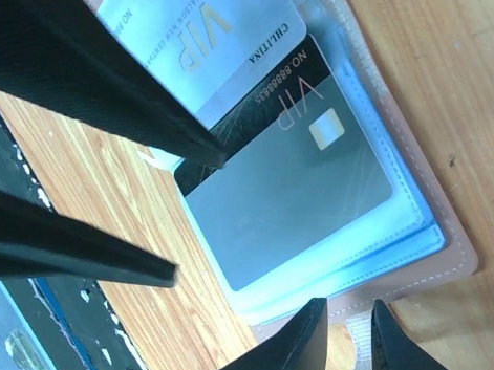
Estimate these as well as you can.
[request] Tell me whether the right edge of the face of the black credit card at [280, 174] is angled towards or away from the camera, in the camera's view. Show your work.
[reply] Normal (right, down, forward): (-0.65, 0.25, -0.72)
Result: Towards.
